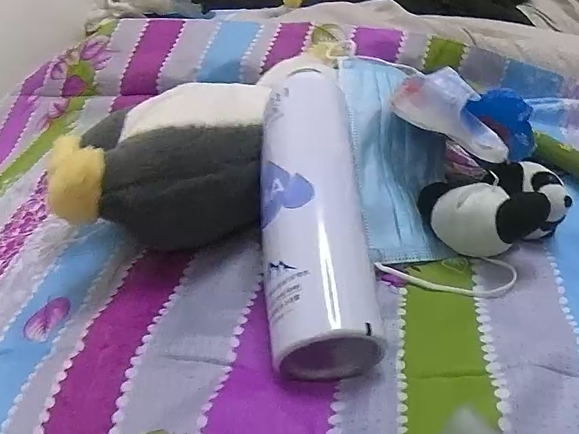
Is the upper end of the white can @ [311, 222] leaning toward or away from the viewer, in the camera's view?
Away from the viewer.
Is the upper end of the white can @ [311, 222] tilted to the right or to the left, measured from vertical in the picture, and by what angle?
To the left by 5 deg.
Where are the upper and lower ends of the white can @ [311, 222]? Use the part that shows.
[305, 64] and [331, 381]
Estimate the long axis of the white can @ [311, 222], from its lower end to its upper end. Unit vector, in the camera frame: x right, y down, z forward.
x=-0.06, y=-0.77, z=0.64
